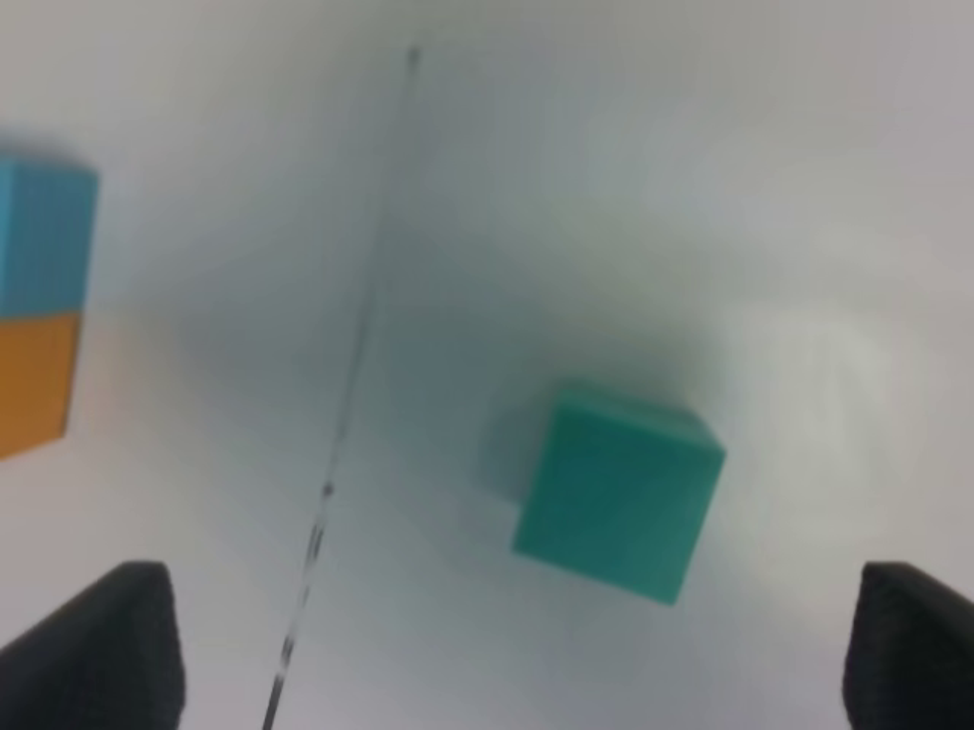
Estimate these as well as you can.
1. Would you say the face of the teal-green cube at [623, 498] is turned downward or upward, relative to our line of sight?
down
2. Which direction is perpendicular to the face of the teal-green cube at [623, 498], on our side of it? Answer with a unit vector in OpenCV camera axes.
[-0.19, 0.11, -0.98]
